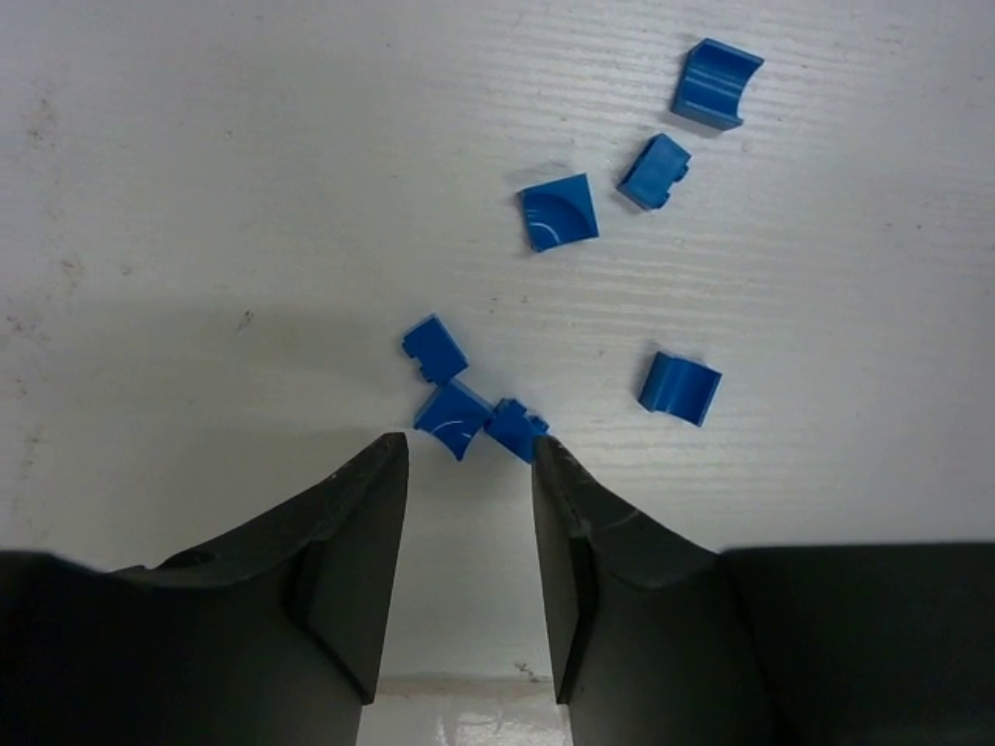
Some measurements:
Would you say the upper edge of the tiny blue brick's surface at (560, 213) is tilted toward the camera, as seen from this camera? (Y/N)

Y

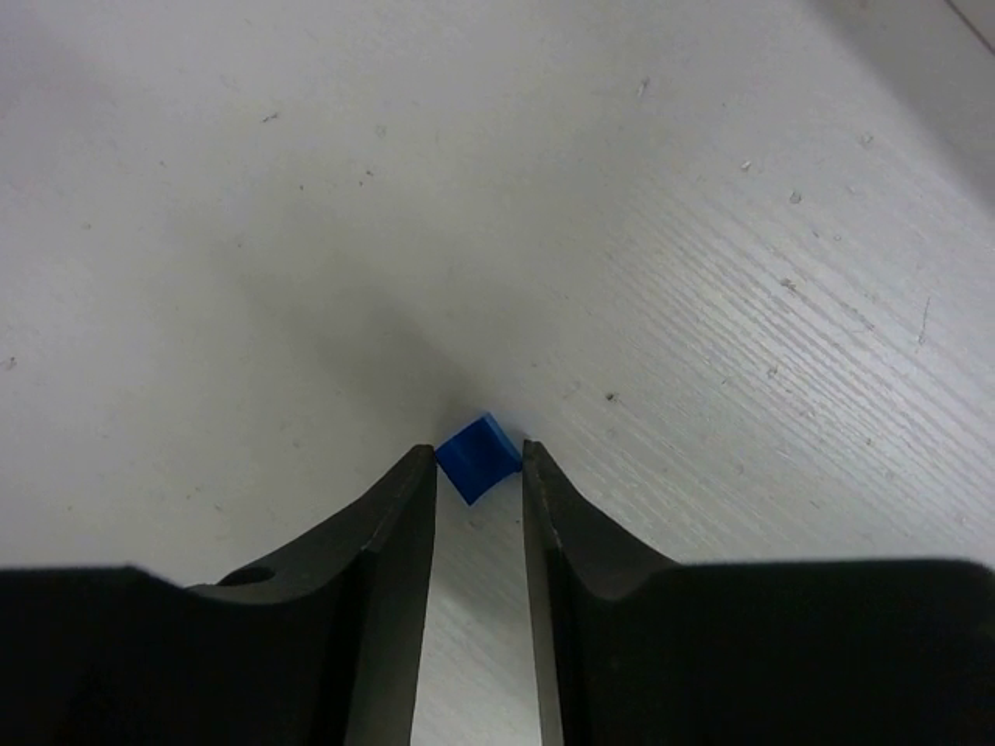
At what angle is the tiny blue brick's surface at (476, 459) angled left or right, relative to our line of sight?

Left by 7 deg.

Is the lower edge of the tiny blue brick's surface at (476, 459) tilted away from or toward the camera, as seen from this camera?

Away.

